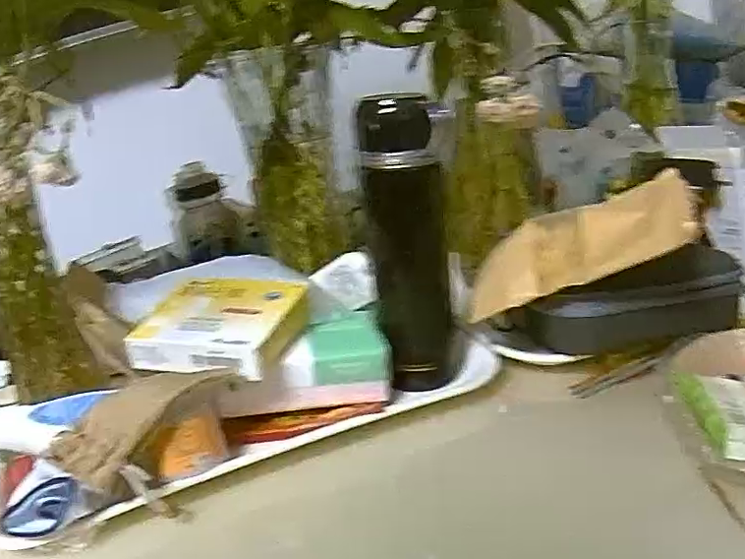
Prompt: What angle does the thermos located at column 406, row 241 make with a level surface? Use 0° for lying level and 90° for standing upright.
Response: 88 deg

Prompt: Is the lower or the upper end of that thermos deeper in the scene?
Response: Lower

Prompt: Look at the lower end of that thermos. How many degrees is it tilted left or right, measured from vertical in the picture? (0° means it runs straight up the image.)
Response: Right by 7 deg

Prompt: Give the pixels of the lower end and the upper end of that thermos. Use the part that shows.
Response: column 424, row 392 and column 385, row 94

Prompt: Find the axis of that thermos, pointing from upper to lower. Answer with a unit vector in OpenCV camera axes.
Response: (0.13, 0.94, 0.31)

